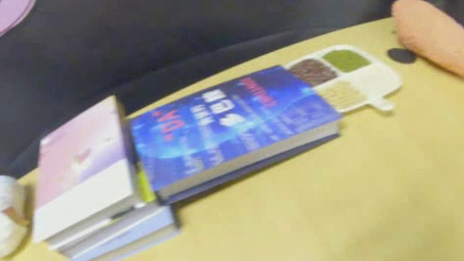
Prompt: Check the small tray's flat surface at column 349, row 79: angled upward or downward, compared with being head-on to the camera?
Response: Upward

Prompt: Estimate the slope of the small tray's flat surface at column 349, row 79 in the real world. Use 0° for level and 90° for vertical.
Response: 2°

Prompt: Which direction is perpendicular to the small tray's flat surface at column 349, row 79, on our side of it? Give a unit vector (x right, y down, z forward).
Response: (-0.28, -0.68, -0.68)

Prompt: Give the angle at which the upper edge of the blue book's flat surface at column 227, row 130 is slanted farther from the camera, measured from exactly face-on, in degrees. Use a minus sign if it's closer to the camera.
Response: 49

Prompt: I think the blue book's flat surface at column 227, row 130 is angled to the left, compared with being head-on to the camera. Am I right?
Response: Yes

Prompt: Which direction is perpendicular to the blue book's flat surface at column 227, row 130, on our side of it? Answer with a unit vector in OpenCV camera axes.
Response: (-0.19, -0.74, -0.65)

